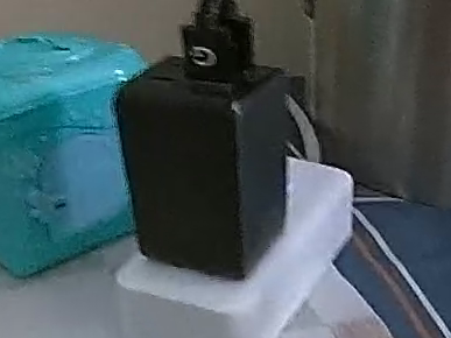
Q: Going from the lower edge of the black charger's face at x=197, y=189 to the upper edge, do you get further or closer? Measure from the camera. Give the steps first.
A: Normal (right, down, forward): (-0.35, 0.45, -0.82)
Result: Closer
